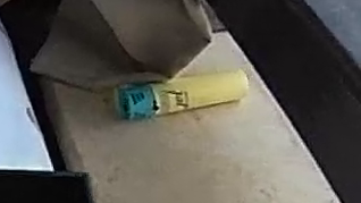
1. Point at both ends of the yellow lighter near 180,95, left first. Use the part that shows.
113,107 and 246,83
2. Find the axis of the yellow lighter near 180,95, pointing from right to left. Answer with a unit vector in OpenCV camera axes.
(-0.87, 0.18, -0.45)
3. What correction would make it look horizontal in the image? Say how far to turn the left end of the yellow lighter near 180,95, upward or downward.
turn it up by 10°
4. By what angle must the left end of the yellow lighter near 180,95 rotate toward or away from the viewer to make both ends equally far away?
turn it away from the viewer by 27°
